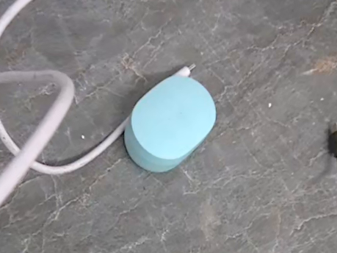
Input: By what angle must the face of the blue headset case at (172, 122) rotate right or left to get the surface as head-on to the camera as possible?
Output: turn it left by 22 degrees
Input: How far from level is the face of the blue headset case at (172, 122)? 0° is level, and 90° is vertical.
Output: 2 degrees
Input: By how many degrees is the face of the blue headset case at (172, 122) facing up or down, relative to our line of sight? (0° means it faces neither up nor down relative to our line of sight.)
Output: up by 29 degrees
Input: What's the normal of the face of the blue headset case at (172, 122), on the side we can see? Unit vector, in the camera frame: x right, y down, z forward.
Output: (0.32, -0.46, -0.83)
